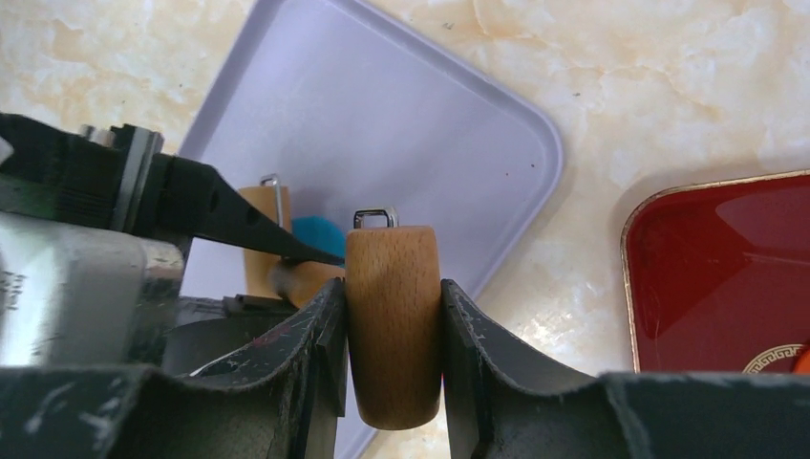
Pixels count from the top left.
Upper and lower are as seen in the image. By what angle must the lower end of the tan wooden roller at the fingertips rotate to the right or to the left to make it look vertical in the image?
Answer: turn it 3° to the left
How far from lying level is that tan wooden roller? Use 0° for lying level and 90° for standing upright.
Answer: 1°
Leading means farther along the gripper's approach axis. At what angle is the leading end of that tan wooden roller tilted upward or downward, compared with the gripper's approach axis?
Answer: 44° upward
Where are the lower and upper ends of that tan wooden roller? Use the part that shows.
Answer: [401, 429] and [390, 227]
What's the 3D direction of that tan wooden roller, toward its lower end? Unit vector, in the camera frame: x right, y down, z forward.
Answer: [0.05, 1.00, 0.06]
